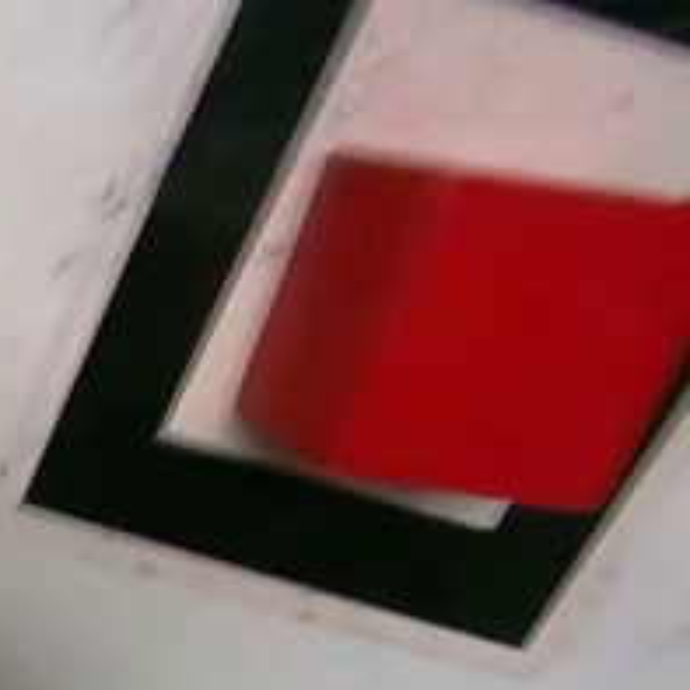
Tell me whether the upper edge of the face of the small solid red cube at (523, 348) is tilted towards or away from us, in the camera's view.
Towards us.

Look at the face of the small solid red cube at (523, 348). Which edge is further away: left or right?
The right edge.

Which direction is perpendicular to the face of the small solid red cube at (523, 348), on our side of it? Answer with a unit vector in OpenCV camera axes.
[0.32, 0.19, -0.93]

